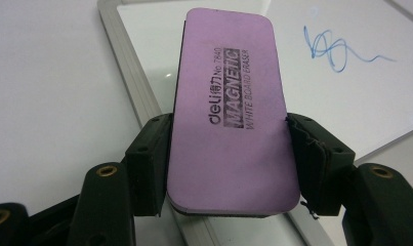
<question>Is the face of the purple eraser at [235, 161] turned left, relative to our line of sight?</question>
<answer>nope</answer>
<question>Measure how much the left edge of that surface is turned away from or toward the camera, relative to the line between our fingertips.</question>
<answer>toward by 5 degrees</answer>
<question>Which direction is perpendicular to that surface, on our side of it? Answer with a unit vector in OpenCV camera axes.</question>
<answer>[0.08, -0.24, -0.97]</answer>
